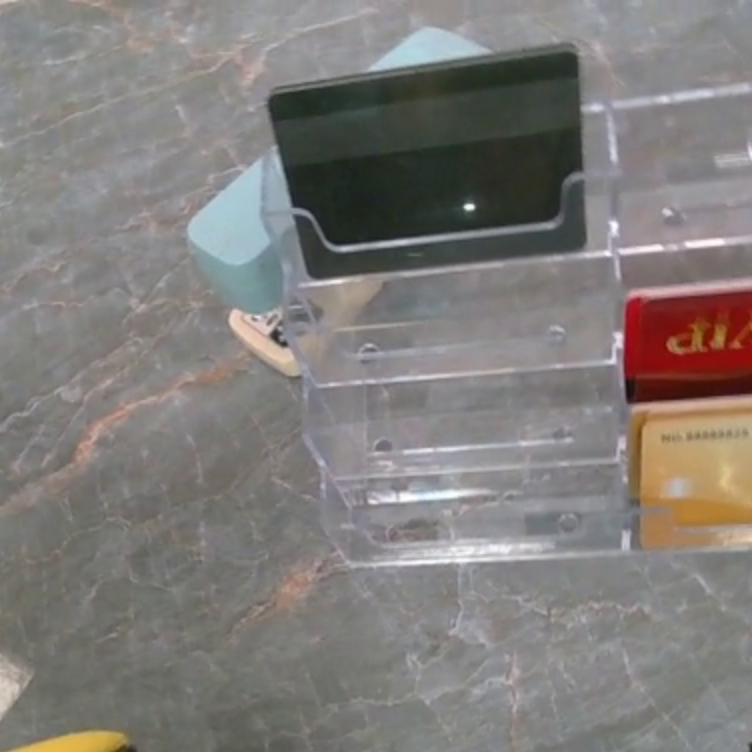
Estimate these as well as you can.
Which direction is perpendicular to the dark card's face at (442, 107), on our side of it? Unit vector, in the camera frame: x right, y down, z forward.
(-0.17, 0.31, -0.94)

